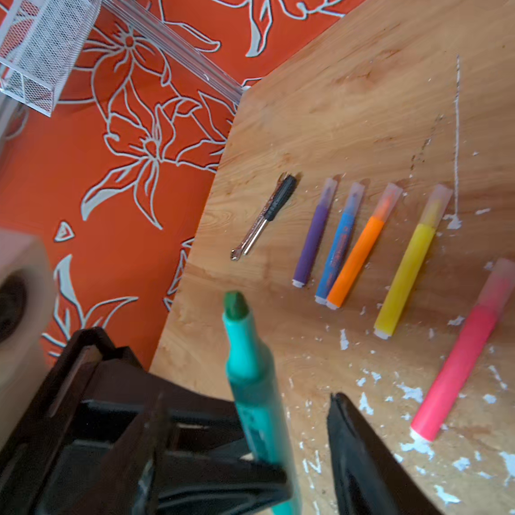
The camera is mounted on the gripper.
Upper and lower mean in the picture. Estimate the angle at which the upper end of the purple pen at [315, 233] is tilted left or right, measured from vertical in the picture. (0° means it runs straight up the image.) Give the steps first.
Ends: upper [332, 178]; lower [297, 287]
Result: Right by 18°

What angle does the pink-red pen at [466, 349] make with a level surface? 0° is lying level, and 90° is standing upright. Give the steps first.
Ends: upper [512, 261]; lower [421, 436]
Axis, lower to upper (right, down, forward): [0.47, -0.88, -0.07]
Up: [-0.77, -0.33, -0.54]
Result: 2°

